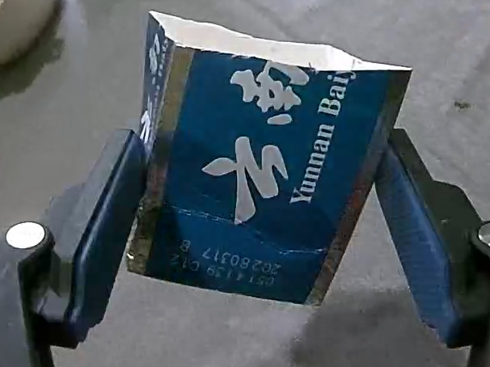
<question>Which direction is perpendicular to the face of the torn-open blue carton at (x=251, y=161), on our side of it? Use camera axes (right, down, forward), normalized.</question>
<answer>(-0.07, 0.44, -0.90)</answer>
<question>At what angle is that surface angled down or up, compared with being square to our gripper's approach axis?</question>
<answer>9° up</answer>
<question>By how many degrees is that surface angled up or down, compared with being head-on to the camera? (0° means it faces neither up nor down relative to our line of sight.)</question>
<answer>24° down</answer>
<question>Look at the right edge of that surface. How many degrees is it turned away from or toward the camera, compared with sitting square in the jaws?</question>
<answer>4° toward the camera</answer>
